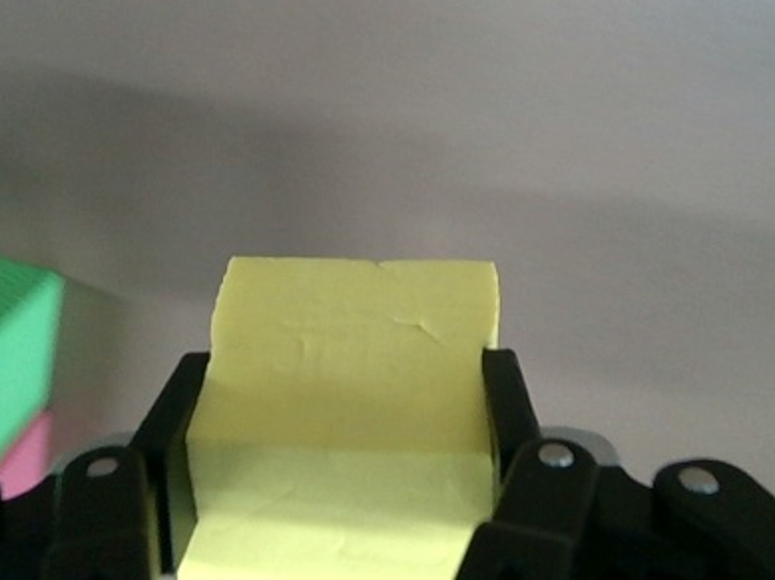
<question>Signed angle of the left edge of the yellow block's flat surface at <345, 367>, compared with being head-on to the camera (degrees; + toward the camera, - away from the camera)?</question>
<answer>1</answer>
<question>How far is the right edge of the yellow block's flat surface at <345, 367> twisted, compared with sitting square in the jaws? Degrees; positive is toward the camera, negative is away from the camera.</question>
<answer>-3</answer>
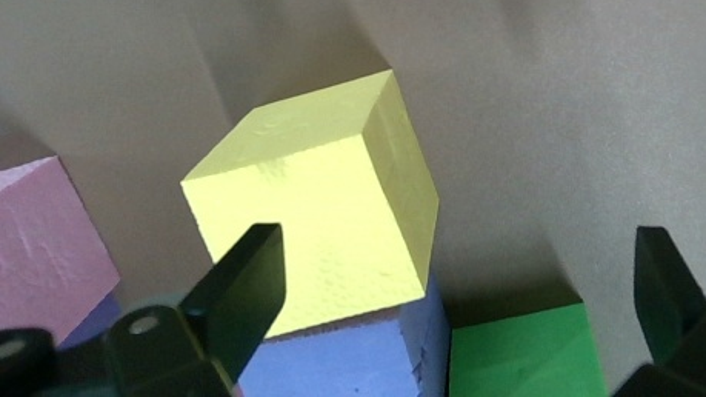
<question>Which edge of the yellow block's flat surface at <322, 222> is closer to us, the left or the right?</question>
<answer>right</answer>
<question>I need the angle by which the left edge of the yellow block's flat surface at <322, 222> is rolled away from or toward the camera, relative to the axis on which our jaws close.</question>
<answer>3° toward</answer>
